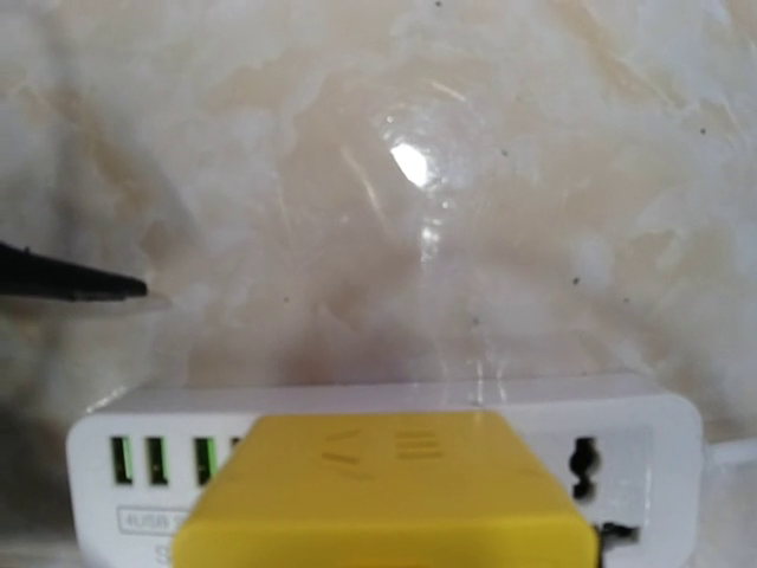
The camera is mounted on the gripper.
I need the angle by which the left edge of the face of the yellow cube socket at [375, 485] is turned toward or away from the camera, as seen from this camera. 0 degrees
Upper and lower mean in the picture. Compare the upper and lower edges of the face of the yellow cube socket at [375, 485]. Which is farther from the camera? The upper edge
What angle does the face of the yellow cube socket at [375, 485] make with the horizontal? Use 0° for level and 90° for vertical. 90 degrees
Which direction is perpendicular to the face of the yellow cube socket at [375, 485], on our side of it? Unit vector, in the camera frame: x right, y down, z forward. [0.00, -1.00, -0.01]
